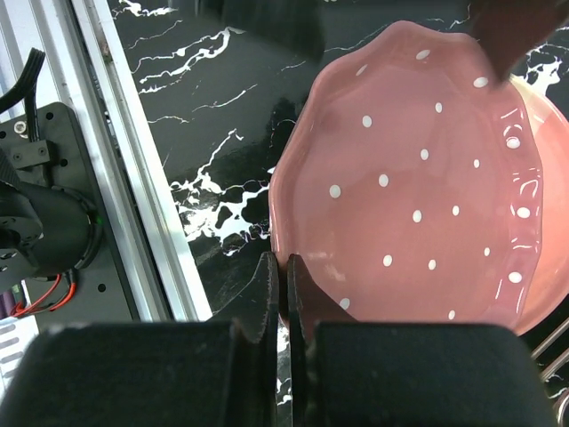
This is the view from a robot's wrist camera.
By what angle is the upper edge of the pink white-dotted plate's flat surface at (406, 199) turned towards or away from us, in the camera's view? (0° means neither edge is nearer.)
2 degrees towards

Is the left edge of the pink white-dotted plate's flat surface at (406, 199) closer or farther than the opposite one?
closer

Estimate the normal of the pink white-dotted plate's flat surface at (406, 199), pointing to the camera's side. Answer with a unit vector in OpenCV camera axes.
(0.30, 0.06, -0.95)

